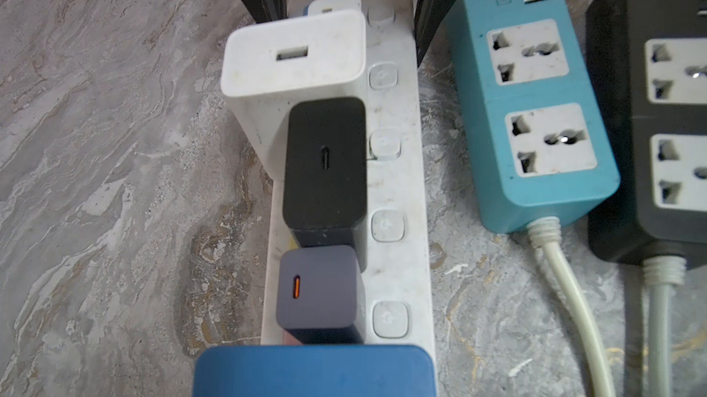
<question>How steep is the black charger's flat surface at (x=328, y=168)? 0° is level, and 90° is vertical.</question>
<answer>5°.</answer>
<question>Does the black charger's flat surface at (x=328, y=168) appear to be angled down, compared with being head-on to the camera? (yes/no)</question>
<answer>No.</answer>
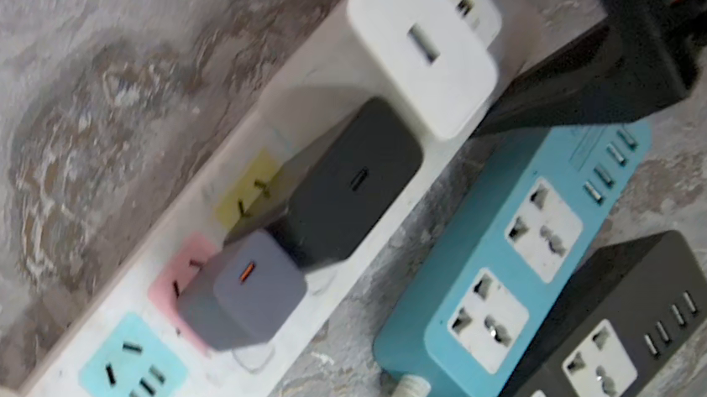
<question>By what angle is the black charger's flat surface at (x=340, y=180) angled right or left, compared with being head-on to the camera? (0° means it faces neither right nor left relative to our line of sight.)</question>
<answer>32° right.</answer>
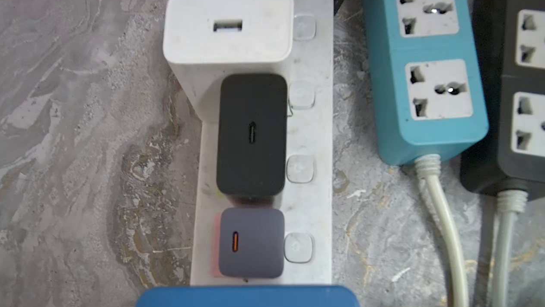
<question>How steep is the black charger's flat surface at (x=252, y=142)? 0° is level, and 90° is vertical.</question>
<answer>1°.</answer>
